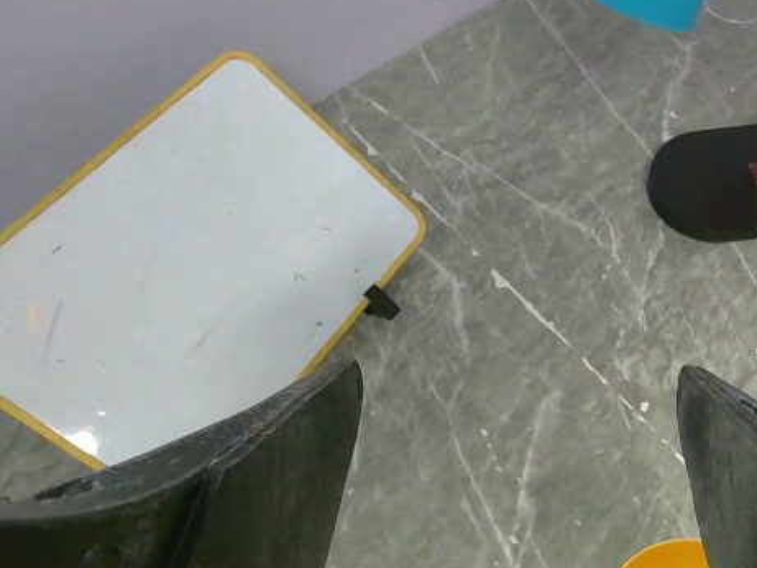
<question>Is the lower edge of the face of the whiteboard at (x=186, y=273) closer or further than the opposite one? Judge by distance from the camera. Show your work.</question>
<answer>Normal (right, down, forward): (0.28, -0.16, -0.95)
Result: Closer</answer>
